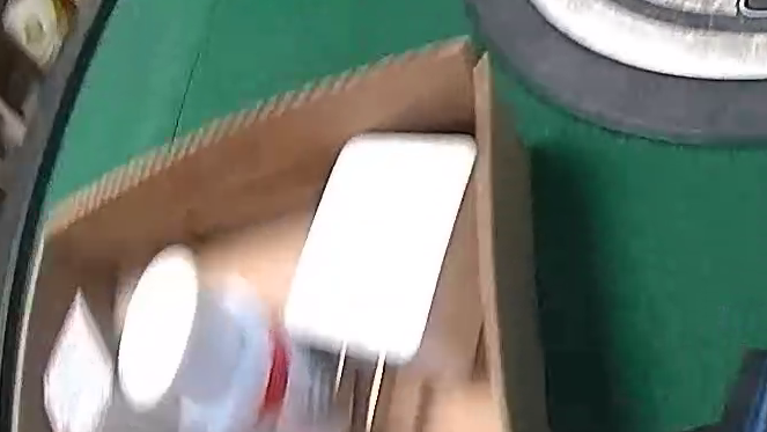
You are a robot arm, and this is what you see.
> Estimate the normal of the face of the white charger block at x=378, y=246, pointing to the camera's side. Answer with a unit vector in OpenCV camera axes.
[-0.51, -0.45, -0.73]
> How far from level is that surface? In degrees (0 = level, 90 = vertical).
3°.
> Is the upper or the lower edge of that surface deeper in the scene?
The upper edge.
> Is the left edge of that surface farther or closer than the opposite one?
Farther.
